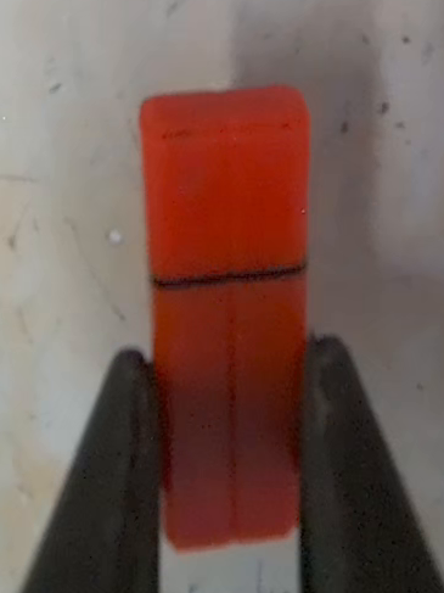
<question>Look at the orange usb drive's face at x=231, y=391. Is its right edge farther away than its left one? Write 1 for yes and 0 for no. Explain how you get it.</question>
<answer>Normal (right, down, forward): x=0.13, y=0.61, z=-0.78
Result: 1</answer>
